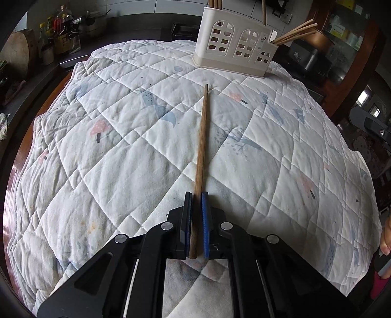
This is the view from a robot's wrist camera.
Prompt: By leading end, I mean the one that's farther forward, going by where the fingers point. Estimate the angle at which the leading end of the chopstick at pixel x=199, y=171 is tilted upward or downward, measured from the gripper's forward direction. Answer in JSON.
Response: {"direction": "up", "degrees": 40}

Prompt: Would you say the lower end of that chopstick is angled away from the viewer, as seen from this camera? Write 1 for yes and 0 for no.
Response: 0

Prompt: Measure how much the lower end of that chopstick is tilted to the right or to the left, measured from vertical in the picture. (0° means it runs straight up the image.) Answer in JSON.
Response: {"direction": "left", "degrees": 5}

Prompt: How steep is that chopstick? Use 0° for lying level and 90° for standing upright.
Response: 0°

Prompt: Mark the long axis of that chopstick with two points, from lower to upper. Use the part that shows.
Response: x=192, y=258 and x=206, y=83

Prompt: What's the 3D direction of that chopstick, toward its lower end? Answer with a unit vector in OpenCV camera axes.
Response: [-0.09, 0.82, -0.56]

